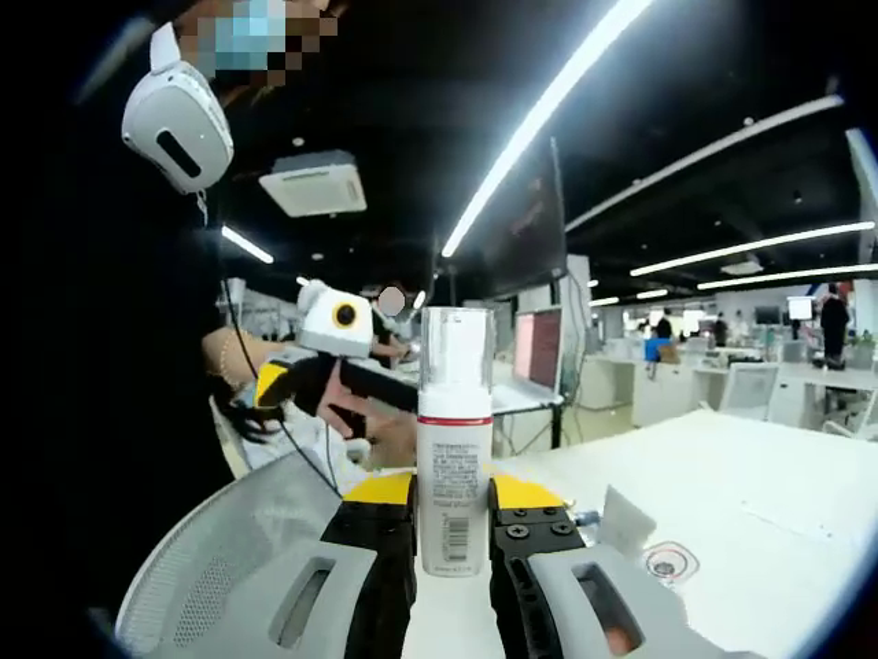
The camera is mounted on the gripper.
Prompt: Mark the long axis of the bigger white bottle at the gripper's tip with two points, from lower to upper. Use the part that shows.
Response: column 450, row 576 and column 460, row 307

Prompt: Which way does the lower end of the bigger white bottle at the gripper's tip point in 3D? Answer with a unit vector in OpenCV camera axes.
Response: x=-0.04, y=0.99, z=-0.13

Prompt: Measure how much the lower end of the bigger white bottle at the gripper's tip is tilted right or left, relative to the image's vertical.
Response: 2 degrees left

